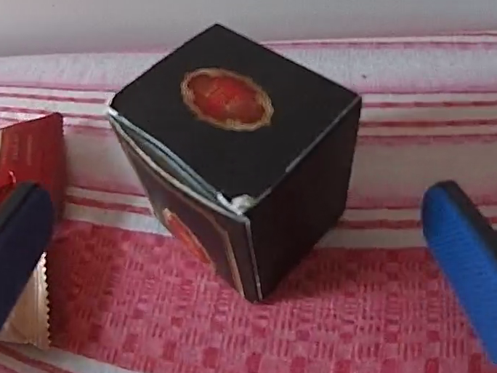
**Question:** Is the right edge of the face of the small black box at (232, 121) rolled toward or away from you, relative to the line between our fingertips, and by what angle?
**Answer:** toward by 5°

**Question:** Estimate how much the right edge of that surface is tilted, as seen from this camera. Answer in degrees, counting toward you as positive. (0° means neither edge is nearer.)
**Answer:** 6

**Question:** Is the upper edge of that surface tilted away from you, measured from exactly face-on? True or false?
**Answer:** true

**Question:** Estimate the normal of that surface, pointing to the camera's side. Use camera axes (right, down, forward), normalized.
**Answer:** (-0.06, -0.45, -0.89)

